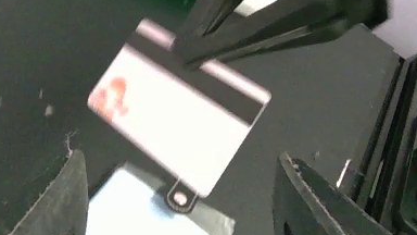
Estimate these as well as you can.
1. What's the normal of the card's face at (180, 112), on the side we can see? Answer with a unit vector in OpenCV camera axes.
(-0.32, -0.22, -0.92)
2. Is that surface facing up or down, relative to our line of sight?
Up
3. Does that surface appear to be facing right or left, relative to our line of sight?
Left
